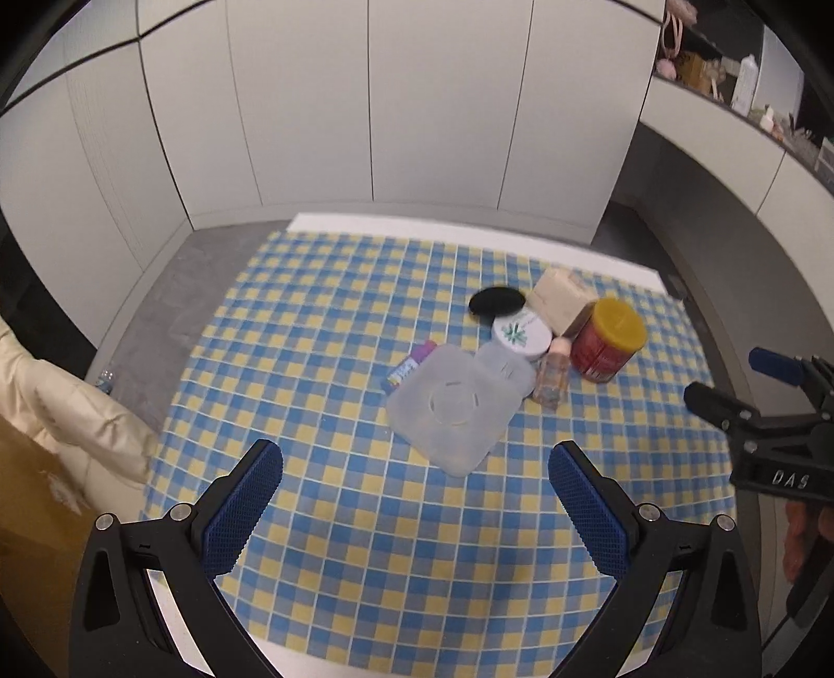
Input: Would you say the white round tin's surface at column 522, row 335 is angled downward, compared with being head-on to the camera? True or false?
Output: false
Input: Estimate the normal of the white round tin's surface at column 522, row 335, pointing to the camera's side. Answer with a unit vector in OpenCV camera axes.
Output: [0.03, -0.56, -0.83]
